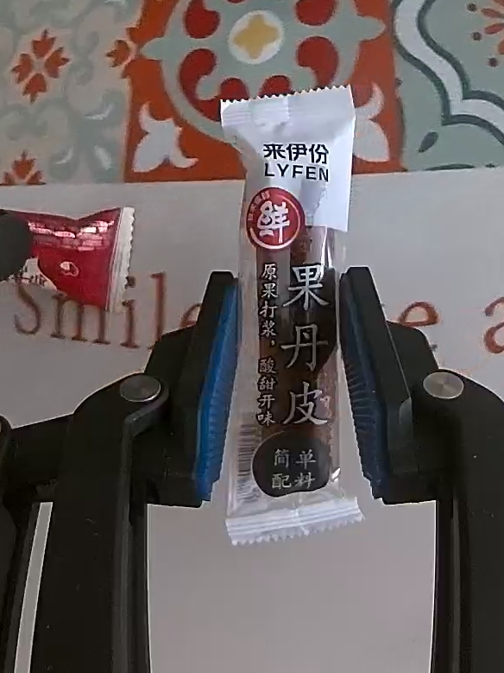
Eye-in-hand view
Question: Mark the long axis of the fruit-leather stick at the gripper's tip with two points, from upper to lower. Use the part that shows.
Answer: (298, 86) and (279, 545)

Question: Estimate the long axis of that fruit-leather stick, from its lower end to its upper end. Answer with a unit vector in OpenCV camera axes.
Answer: (0.05, -0.99, -0.11)

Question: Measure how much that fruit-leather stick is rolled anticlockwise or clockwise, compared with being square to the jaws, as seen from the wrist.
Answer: Clockwise by 3 degrees.

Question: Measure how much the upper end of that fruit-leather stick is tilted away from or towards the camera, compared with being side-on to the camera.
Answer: Towards the camera by 5 degrees.

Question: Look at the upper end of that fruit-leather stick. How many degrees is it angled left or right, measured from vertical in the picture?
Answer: Right by 2 degrees.

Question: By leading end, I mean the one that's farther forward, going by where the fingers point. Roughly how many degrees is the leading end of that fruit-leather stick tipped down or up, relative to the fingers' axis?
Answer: Up by 61 degrees.

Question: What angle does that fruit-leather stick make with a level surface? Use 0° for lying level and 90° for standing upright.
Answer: 1 degree.

